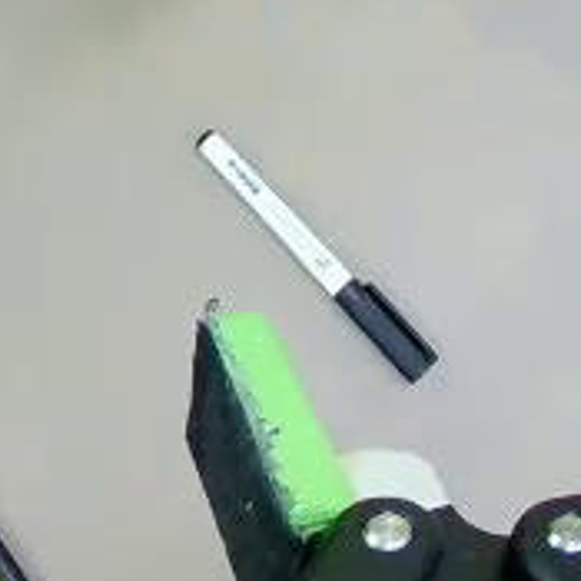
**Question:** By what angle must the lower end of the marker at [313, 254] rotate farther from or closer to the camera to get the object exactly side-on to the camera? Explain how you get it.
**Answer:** Ends: lower [425, 371]; upper [199, 138]
Axis, upper to lower (right, down, forward): (0.69, 0.71, -0.13)
Result: Turn it 8° farther from the camera.

